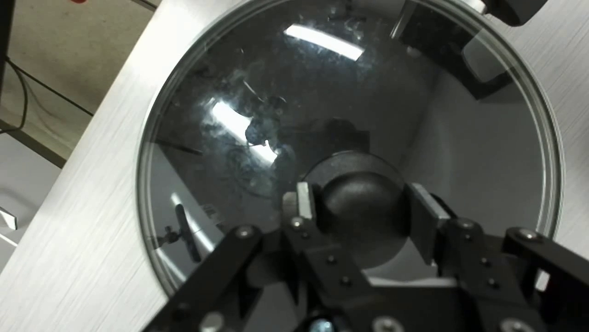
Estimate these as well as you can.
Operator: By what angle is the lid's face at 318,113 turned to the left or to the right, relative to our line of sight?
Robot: 4 degrees right
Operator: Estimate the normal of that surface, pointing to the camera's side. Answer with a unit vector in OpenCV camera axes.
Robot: x=-0.01, y=0.12, z=-0.99
